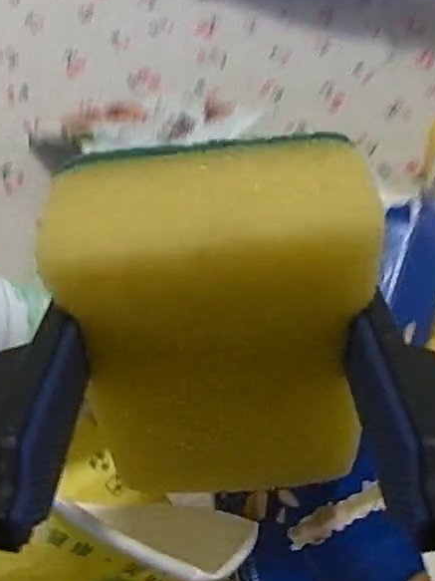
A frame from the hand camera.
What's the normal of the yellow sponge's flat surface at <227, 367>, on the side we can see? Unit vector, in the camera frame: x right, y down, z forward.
[0.01, 0.66, -0.75]
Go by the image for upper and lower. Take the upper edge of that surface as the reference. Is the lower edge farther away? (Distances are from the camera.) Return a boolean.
True
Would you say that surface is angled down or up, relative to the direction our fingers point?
Down
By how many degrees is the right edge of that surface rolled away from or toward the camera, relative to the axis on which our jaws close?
0°
